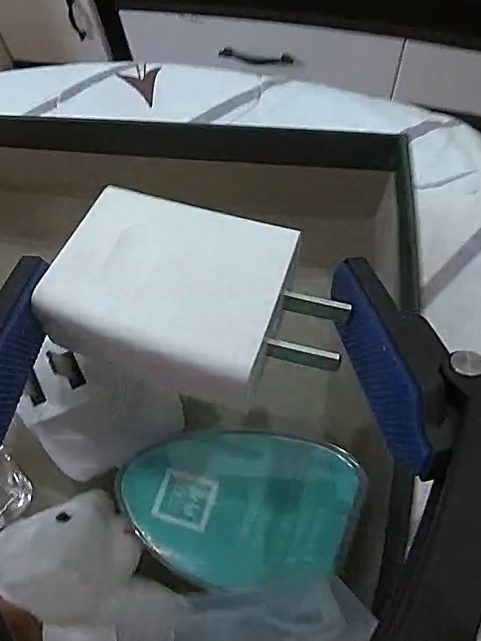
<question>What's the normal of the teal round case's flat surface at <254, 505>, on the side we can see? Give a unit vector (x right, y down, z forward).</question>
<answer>(-0.02, -0.31, -0.95)</answer>
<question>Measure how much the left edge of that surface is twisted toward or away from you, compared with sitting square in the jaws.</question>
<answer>Away from me by 6 deg</answer>
